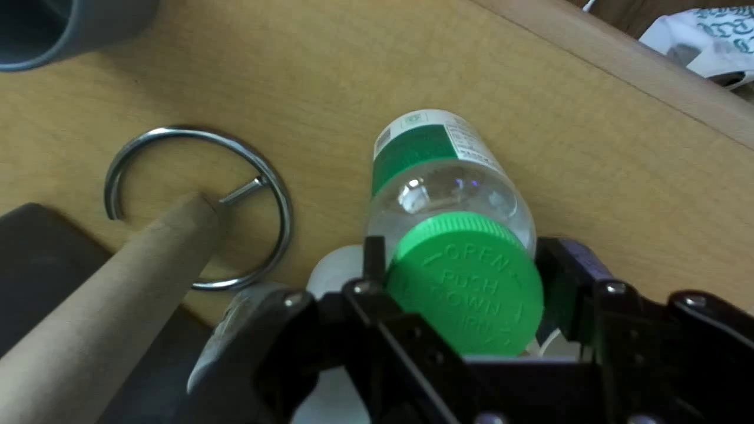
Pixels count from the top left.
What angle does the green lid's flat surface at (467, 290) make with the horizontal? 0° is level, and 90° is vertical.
13 degrees.
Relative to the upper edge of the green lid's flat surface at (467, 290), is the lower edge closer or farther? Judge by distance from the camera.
Farther.
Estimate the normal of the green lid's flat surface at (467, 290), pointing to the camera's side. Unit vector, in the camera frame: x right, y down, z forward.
[0.01, 0.22, -0.98]
